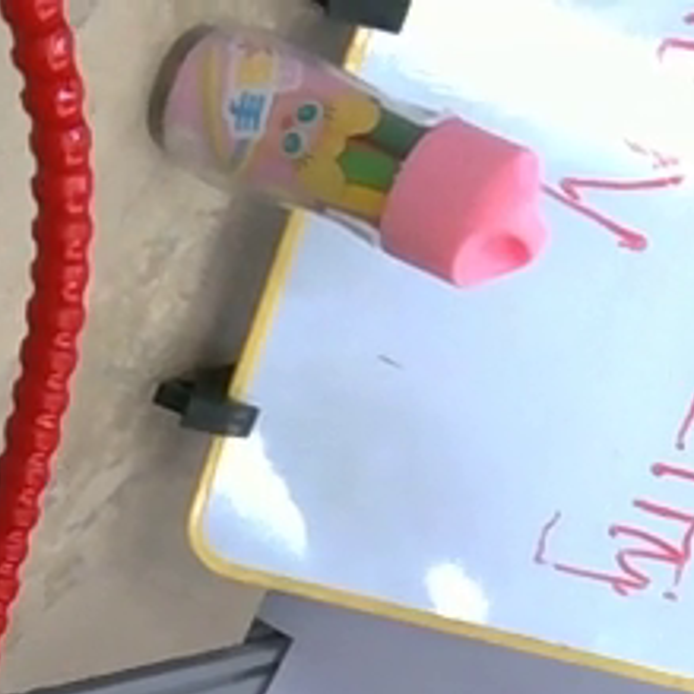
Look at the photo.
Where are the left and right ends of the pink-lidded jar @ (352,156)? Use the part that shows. (161,73) and (545,241)
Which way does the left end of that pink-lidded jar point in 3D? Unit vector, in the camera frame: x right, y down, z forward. x=-0.82, y=-0.44, z=0.37
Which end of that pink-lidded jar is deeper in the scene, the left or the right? Left
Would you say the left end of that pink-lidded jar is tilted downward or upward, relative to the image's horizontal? Up
